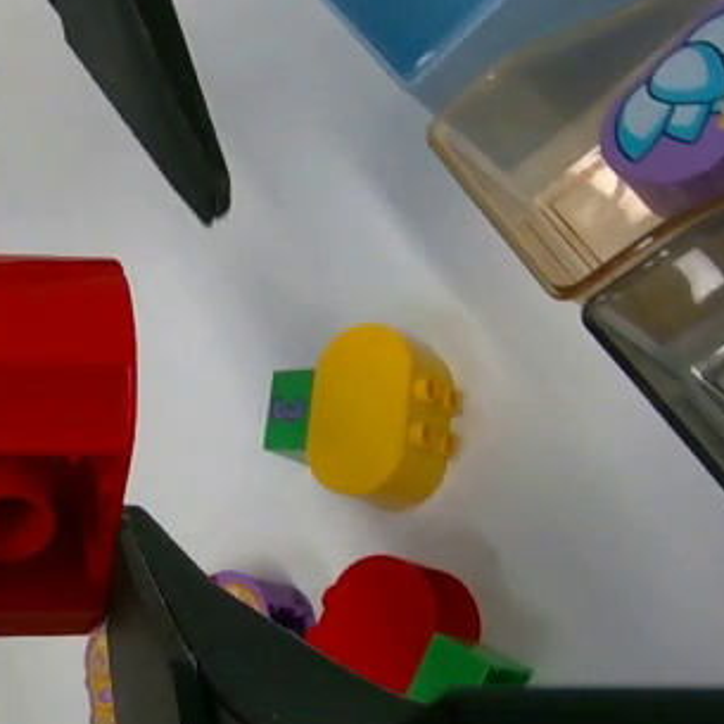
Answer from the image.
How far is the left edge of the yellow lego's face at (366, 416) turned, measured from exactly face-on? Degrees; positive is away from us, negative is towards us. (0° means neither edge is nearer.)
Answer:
30
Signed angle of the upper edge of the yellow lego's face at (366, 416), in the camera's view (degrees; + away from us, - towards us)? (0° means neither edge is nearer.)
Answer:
17
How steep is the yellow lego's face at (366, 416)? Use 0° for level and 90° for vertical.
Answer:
0 deg
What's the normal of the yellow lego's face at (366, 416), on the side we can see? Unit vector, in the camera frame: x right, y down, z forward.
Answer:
x=-0.50, y=-0.29, z=-0.82
